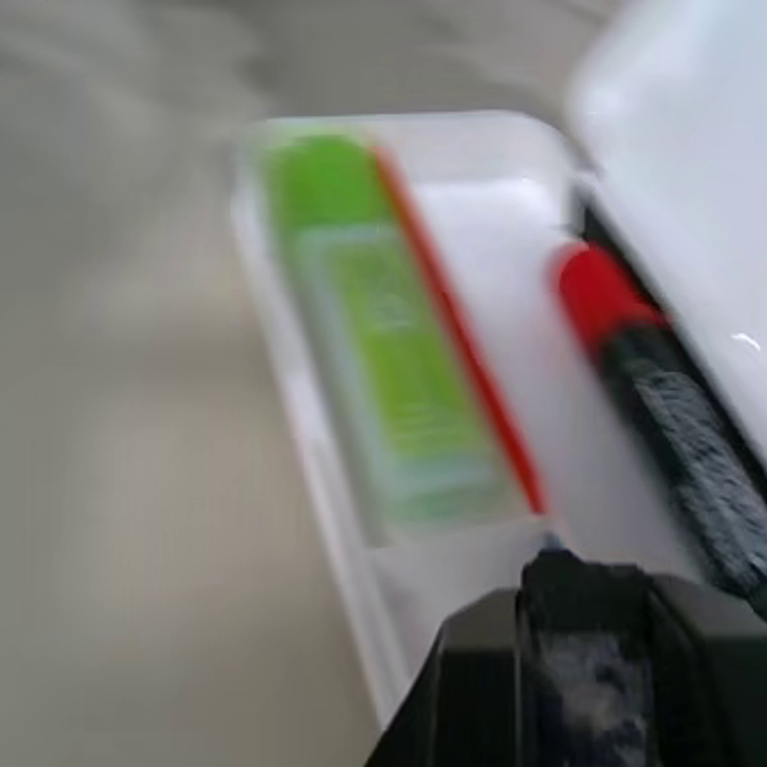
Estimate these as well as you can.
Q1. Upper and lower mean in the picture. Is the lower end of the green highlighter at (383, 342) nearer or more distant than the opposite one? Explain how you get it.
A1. Ends: lower (455, 528); upper (304, 136)
Axis, upper to lower (right, down, forward): x=0.26, y=0.71, z=-0.66
Result: nearer

